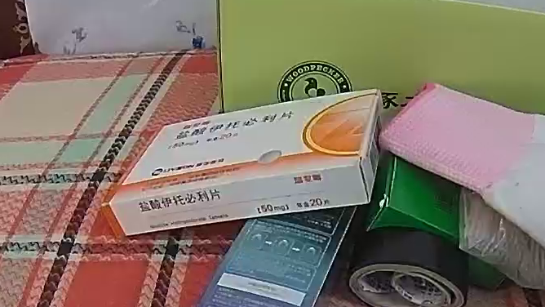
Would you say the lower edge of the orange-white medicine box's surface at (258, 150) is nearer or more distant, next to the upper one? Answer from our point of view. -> Nearer.
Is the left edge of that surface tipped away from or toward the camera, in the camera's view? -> Away from the camera.
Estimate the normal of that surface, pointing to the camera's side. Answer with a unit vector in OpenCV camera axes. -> x=-0.30, y=-0.84, z=-0.46
